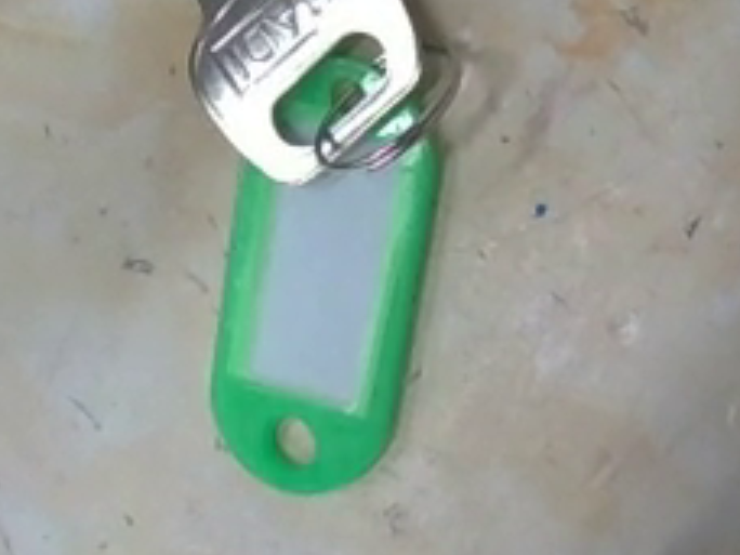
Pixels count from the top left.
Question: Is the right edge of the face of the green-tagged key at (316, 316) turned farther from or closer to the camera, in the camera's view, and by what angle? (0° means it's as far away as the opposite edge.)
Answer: Closer by 24 degrees.

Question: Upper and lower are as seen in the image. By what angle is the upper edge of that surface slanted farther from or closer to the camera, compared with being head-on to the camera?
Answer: Closer by 7 degrees.

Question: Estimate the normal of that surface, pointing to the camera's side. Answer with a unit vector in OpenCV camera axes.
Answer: x=-0.36, y=0.09, z=-0.93

